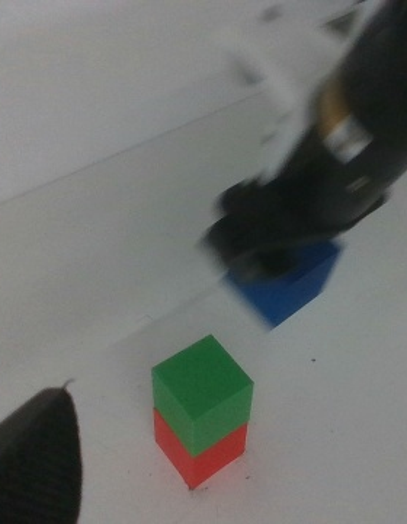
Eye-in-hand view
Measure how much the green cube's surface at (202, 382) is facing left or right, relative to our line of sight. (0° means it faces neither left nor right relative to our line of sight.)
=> 4 deg left.
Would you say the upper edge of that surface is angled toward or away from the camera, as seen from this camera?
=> Away from the camera.
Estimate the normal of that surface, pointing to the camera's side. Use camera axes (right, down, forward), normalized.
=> x=-0.05, y=-0.68, z=-0.73
